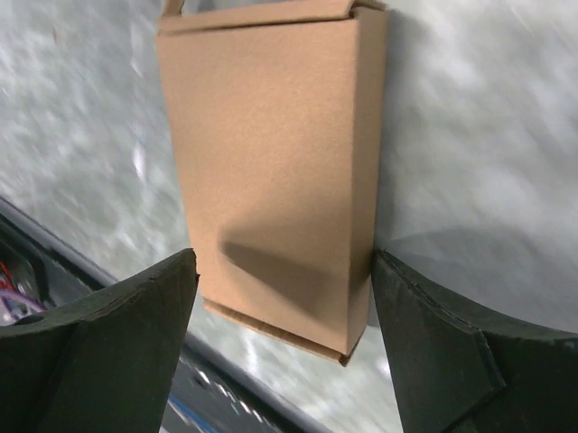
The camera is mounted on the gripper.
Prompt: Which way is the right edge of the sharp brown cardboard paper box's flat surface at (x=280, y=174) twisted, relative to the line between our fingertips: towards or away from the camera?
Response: Towards the camera

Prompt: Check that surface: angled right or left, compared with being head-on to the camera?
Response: Left

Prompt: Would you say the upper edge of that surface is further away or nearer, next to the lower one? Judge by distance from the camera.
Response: Nearer

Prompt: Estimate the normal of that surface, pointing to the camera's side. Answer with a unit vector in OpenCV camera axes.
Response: (-0.50, 0.39, -0.77)

